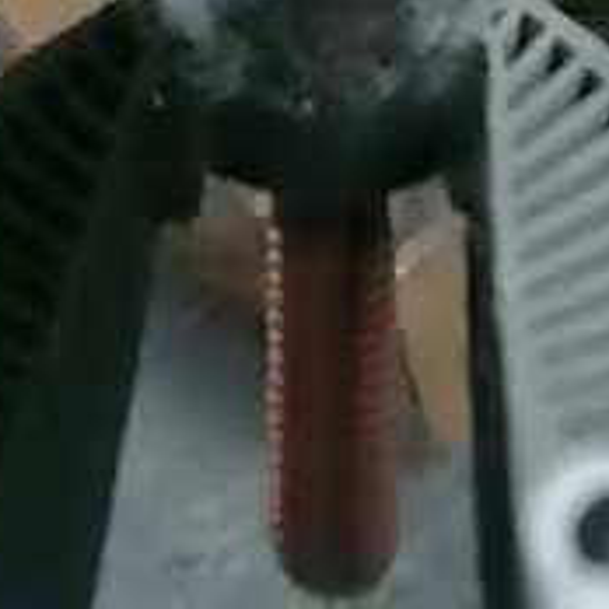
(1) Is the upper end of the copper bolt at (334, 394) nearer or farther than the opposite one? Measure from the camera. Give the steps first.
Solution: Ends: upper (327, 209); lower (340, 596)
Axis, lower to upper (right, down, forward): [-0.03, -0.88, -0.47]
Result: nearer
